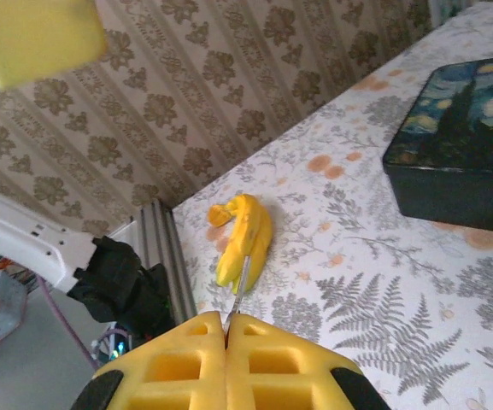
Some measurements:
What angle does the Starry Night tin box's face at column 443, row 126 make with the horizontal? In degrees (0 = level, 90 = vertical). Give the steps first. Normal (right, down, forward): x=-0.47, y=-0.65, z=-0.59
Up: x=-0.46, y=-0.66, z=-0.59
Result: 0 degrees
